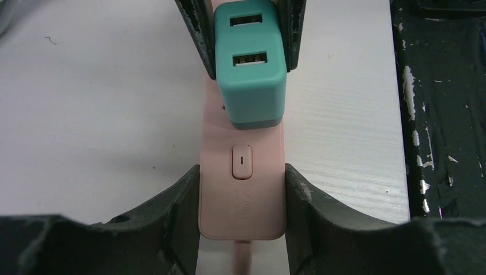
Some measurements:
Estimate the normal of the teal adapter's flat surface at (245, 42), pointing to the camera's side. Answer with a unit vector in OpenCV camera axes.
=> x=-0.09, y=-0.27, z=-0.96
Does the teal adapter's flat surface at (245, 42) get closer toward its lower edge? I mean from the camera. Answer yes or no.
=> Yes
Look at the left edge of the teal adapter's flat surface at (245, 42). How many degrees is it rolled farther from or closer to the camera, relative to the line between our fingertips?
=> Farther by 4°
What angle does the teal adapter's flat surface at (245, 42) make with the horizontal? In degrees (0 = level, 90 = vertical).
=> 7°
